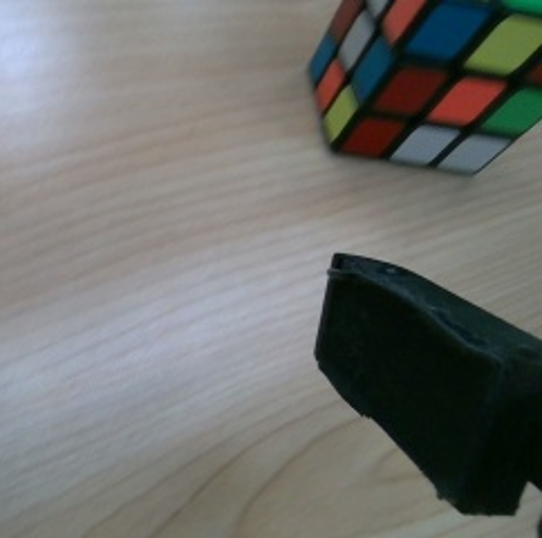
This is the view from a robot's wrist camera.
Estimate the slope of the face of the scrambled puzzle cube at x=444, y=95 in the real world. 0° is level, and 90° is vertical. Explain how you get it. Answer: Normal (right, down, forward): x=0.09, y=0.79, z=-0.60
Up: x=0.40, y=-0.55, z=-0.73
Result: 87 degrees.
